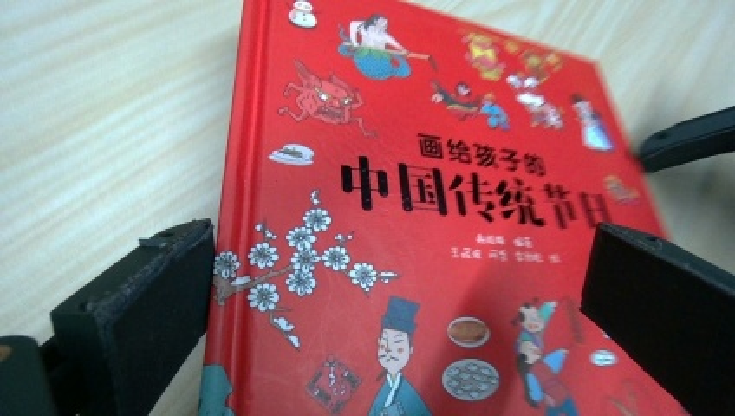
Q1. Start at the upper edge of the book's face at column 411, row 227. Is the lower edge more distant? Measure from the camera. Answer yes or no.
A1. No

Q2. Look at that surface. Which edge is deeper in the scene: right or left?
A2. The right edge

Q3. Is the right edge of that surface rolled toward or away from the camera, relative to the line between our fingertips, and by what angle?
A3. Away from the camera by 19°

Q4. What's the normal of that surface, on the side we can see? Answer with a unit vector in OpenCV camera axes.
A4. x=0.33, y=-0.40, z=-0.86

